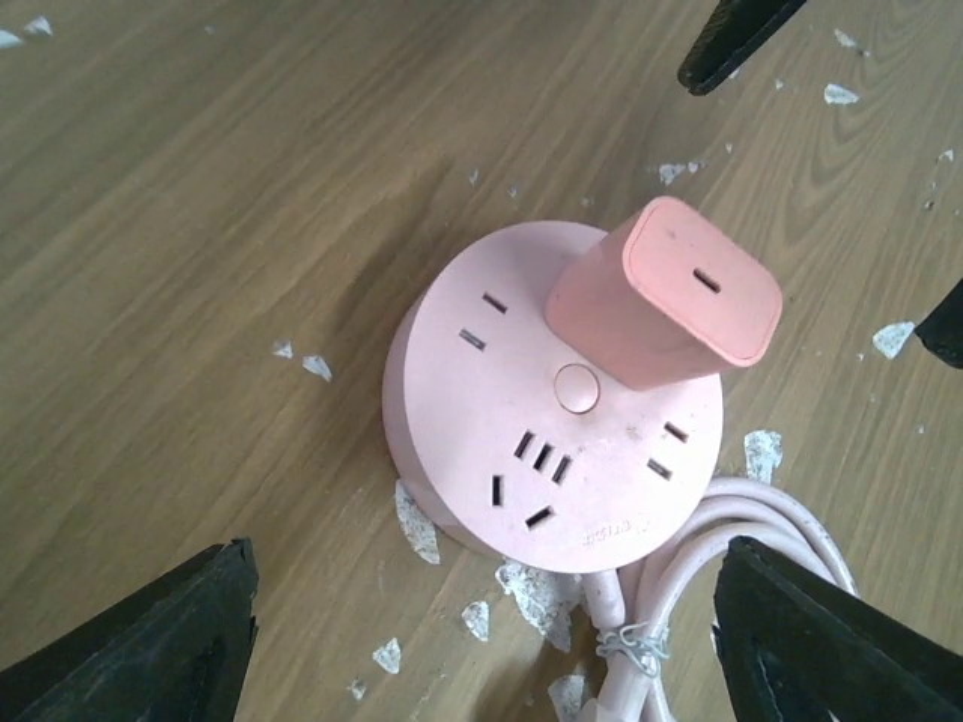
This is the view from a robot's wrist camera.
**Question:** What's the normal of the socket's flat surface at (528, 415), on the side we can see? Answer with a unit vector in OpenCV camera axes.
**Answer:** x=0.32, y=-0.20, z=-0.92

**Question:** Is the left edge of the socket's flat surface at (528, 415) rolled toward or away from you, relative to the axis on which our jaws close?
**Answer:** toward

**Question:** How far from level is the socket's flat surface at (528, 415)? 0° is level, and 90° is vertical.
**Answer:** 0 deg

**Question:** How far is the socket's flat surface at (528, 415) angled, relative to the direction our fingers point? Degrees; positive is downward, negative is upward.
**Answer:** -37

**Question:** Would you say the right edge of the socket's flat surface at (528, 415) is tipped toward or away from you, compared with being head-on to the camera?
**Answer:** away

